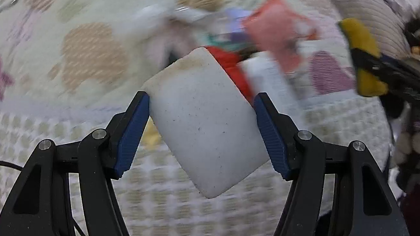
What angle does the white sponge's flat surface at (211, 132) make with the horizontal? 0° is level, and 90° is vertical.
16°
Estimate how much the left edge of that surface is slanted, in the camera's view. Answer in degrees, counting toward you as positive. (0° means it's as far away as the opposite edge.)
-3
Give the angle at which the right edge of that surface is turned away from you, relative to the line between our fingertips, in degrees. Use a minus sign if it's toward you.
-6
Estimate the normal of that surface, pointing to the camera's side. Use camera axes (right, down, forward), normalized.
[-0.06, -0.11, -0.99]
